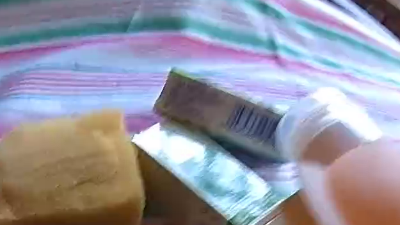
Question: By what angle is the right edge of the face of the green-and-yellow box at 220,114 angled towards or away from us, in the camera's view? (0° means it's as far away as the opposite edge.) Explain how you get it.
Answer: Normal (right, down, forward): (-0.11, -0.13, -0.99)
Result: Towards by 3°

